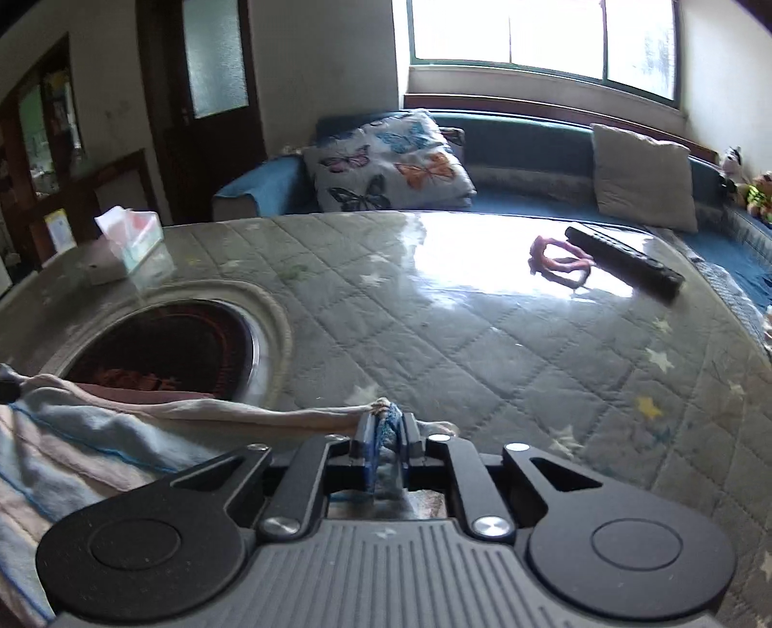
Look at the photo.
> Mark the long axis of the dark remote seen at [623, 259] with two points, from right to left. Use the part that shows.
[678, 291] and [566, 229]
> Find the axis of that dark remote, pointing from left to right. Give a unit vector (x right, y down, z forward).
[0.57, 0.48, -0.67]
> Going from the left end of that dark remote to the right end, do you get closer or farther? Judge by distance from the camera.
closer
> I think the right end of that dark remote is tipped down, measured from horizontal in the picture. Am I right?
yes
